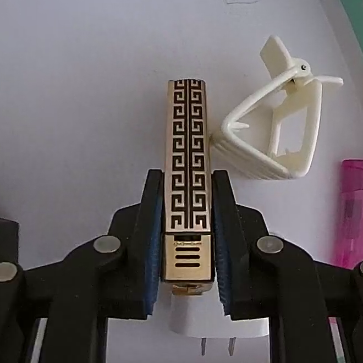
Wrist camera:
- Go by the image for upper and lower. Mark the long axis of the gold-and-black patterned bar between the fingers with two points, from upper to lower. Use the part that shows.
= <187, 78> and <188, 295>
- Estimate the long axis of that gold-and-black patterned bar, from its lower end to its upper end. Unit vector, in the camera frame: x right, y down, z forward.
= [0.00, -0.95, 0.31]
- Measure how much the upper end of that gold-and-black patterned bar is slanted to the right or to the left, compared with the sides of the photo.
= 0 degrees
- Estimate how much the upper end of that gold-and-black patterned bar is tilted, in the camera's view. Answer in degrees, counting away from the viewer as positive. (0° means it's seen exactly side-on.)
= 19
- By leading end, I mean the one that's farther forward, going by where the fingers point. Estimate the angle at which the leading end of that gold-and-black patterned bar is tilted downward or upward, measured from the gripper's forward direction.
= 42 degrees upward
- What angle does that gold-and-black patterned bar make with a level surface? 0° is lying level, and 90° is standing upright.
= 19 degrees
